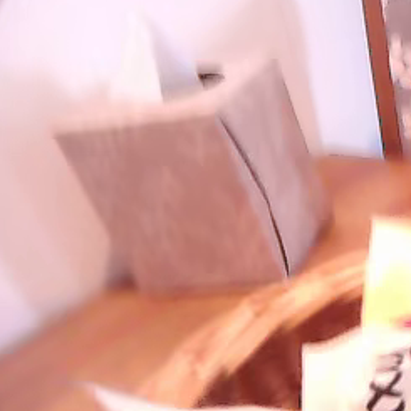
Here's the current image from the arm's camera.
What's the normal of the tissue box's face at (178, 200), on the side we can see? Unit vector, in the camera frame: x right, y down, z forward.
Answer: x=-0.40, y=0.49, z=-0.78
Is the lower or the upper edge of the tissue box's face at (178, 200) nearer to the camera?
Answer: Upper.
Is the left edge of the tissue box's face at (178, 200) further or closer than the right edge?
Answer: Further.
